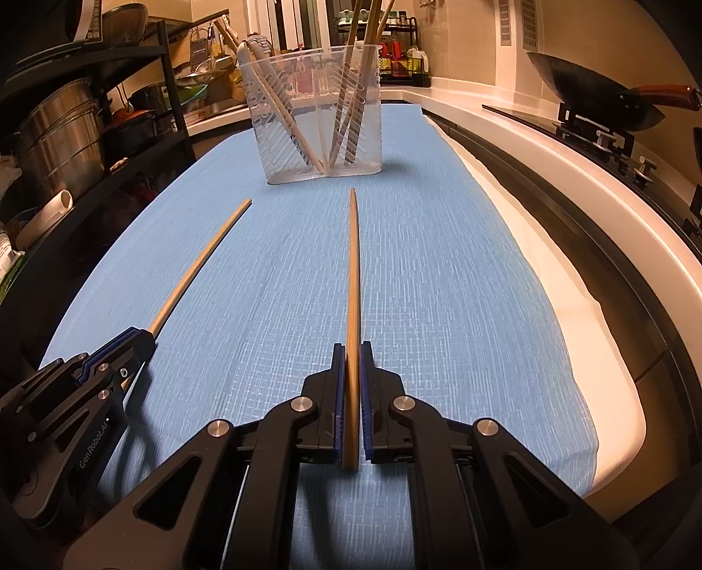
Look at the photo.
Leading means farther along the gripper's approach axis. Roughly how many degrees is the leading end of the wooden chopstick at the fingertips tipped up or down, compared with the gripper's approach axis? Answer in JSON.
{"direction": "up", "degrees": 30}
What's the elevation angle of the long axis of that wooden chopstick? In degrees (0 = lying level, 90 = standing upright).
0°
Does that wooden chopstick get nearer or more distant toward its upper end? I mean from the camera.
More distant
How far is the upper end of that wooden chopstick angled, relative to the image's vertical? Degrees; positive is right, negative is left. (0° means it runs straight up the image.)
1
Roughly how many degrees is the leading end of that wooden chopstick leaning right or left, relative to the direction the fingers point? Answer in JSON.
{"direction": "right", "degrees": 1}
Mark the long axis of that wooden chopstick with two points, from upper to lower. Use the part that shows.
(x=354, y=188) and (x=351, y=470)
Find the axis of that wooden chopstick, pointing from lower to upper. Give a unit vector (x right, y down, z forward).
x=0.02, y=-0.70, z=0.71
